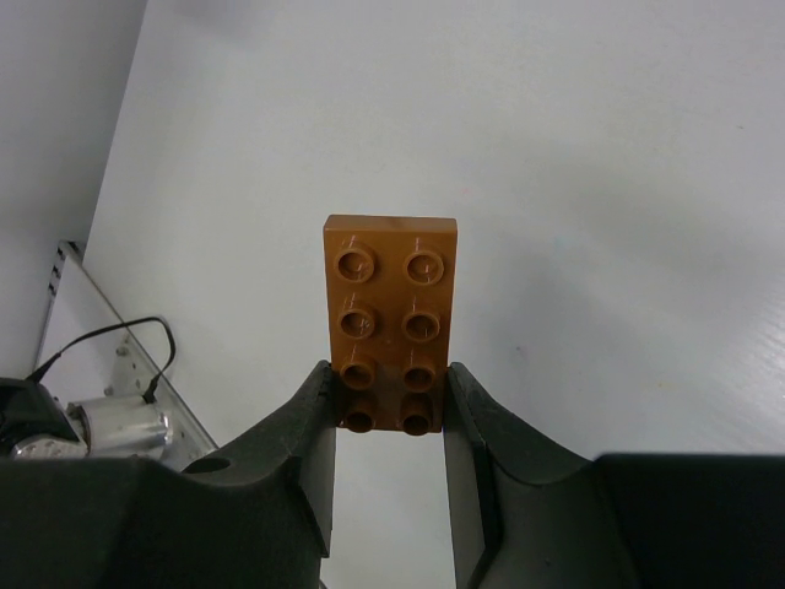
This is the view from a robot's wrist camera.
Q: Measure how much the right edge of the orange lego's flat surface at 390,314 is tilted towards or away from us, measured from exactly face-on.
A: towards us by 4 degrees
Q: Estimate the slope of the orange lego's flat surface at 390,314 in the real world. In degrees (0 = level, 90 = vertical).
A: 42 degrees
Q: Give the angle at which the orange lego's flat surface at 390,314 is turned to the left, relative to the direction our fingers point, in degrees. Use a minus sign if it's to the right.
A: 4
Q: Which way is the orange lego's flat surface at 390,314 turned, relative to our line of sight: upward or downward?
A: downward
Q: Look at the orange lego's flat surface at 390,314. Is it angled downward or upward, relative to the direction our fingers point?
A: upward
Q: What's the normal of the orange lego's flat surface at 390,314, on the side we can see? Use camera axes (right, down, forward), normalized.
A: x=-0.06, y=0.48, z=-0.88
